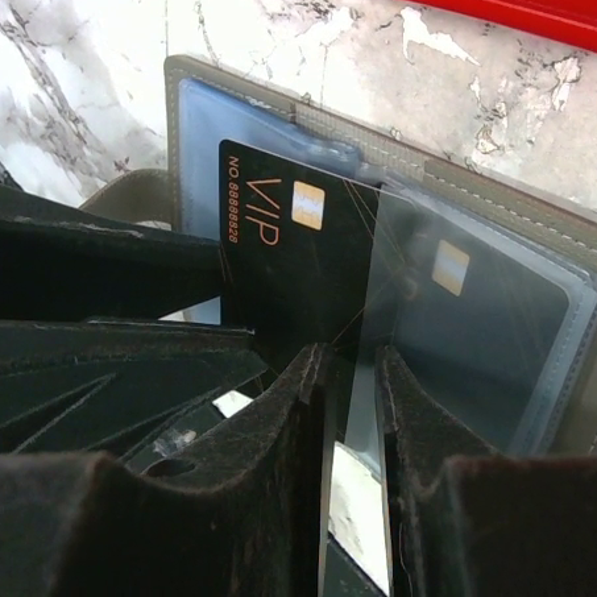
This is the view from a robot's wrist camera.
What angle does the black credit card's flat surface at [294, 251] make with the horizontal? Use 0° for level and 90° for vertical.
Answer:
12°
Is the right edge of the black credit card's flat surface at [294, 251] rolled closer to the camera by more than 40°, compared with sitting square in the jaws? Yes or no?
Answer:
no
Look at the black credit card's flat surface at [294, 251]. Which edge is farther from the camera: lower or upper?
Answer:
the lower edge
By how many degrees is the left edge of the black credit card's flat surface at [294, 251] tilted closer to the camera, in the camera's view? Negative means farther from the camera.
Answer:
-39
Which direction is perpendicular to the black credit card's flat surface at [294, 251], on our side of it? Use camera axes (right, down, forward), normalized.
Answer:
x=-0.58, y=0.41, z=-0.71
